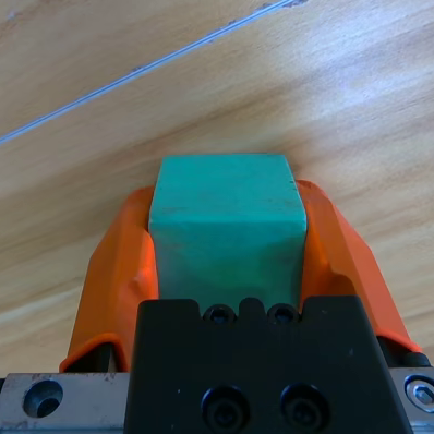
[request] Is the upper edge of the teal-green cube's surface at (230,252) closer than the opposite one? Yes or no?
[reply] Yes
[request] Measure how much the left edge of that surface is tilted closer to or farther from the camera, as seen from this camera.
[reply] Closer to the camera by 5 deg
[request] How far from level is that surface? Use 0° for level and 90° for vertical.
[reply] 3 deg
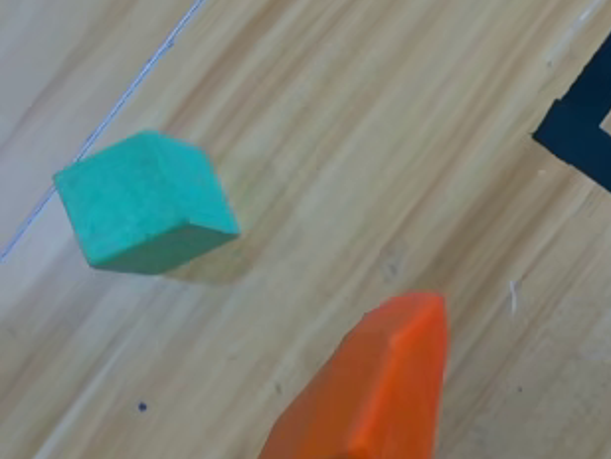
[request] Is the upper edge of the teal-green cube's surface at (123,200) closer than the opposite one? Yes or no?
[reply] No
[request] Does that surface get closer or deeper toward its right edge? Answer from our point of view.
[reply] Closer
